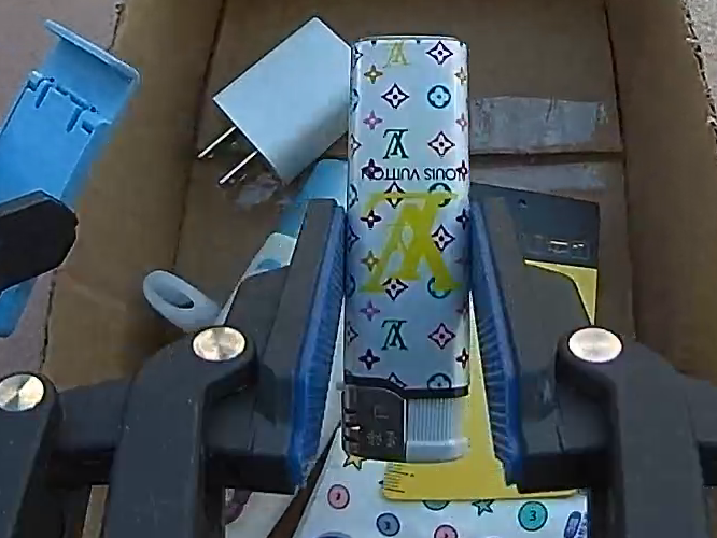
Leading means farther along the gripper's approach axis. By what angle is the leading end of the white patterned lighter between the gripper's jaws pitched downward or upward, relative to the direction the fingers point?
up by 55°

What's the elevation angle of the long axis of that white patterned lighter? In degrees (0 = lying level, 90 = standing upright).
12°

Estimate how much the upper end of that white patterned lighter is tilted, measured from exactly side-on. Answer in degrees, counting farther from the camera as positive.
3

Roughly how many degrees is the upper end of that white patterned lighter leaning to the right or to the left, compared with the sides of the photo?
0°

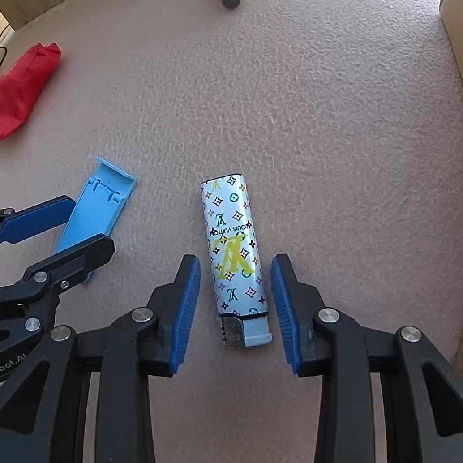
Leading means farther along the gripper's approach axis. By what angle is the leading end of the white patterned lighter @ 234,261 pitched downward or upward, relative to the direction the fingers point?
up by 57°

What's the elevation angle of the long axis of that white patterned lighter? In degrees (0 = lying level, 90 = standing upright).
1°

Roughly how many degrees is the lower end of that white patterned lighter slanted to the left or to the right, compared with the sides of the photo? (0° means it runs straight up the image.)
right by 9°

